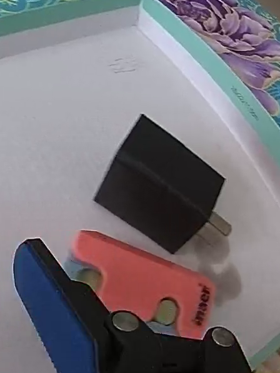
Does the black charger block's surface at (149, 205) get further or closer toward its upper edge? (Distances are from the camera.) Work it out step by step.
Normal (right, down, forward): (-0.38, 0.69, -0.62)
Result: closer
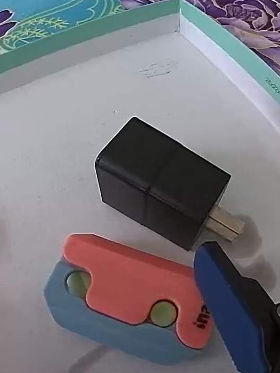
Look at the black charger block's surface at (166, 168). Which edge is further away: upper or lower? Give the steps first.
Normal (right, down, forward): (0.07, -0.45, -0.89)
Result: upper
